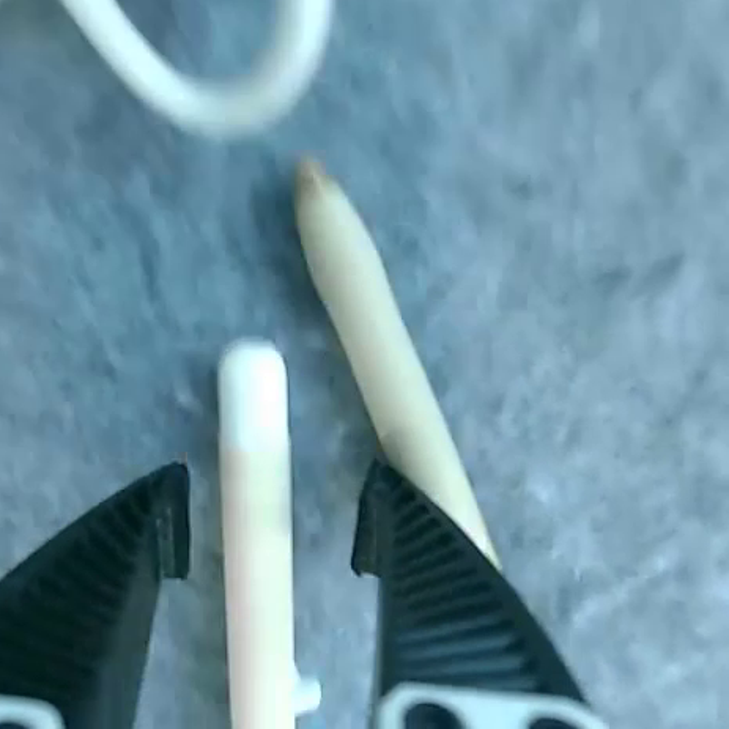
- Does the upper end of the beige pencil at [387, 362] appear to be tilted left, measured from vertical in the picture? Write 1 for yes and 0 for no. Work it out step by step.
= Ends: upper [299, 163]; lower [482, 574]
Result: 1
